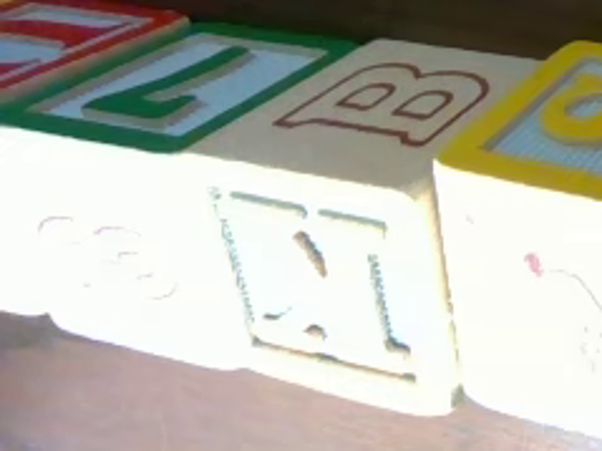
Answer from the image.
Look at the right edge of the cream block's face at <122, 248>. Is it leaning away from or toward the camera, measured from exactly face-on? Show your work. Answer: Normal (right, down, forward): x=-0.62, y=0.54, z=-0.57
Result: toward
